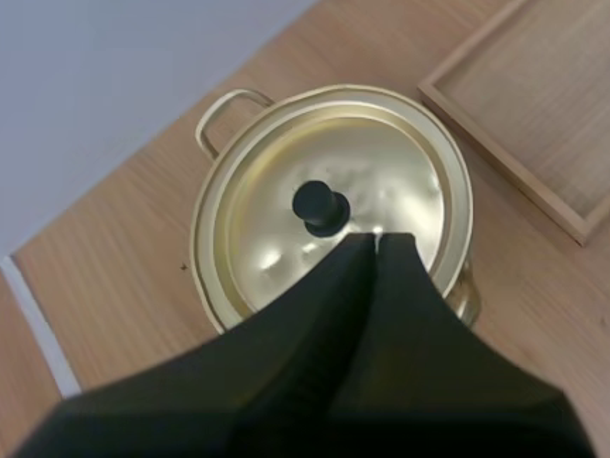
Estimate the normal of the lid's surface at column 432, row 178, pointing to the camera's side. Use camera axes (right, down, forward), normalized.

(-0.39, -0.30, -0.87)

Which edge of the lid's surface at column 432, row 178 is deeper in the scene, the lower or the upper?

upper

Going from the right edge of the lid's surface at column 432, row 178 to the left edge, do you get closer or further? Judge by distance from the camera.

further

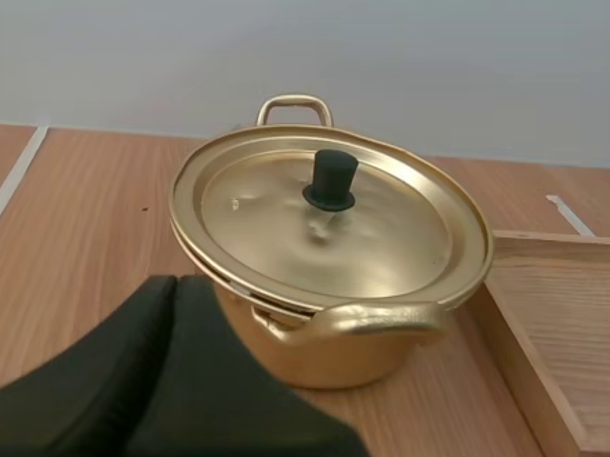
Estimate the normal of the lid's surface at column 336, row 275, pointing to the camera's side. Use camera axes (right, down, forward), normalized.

(0.14, -0.81, -0.57)

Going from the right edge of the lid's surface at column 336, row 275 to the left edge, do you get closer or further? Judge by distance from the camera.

closer

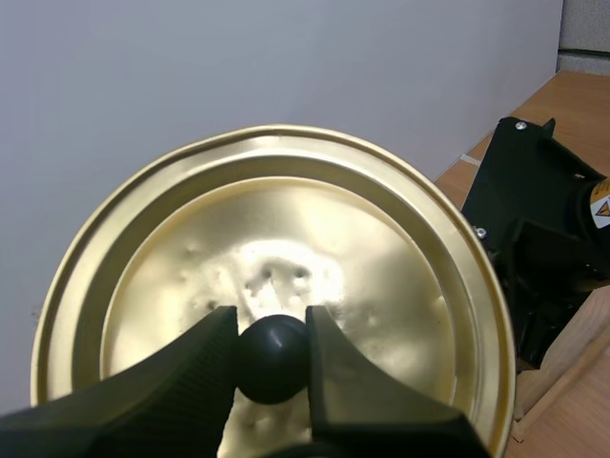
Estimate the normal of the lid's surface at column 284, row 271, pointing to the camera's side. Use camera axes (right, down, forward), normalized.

(-0.02, -0.23, -0.97)

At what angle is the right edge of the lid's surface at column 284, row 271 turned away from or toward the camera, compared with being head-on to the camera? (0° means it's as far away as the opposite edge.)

4 degrees toward

